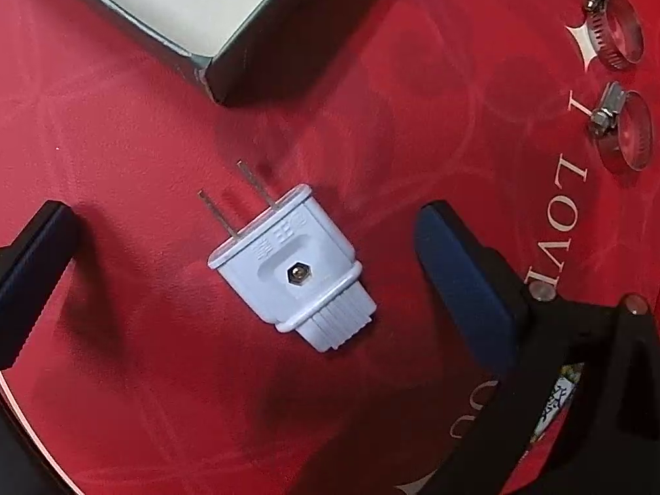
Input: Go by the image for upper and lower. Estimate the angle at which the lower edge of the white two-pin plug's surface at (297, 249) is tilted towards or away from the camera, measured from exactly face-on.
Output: 10° away
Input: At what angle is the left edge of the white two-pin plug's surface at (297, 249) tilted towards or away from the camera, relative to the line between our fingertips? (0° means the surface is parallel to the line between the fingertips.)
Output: 0°
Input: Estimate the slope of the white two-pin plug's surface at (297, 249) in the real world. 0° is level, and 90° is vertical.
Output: 2°
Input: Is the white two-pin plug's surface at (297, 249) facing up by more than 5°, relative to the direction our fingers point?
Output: Yes
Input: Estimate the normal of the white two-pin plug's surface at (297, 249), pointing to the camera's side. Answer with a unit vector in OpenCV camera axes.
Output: (0.22, 0.16, -0.96)
